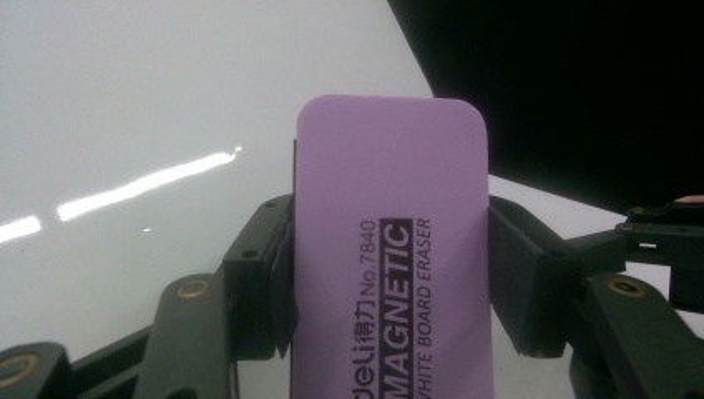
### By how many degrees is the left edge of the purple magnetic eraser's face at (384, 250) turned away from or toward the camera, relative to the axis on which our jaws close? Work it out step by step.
Normal (right, down, forward): x=0.05, y=-0.10, z=-0.99
Line between the fingertips: x=1.00, y=0.00, z=0.00
Result: 3° toward the camera

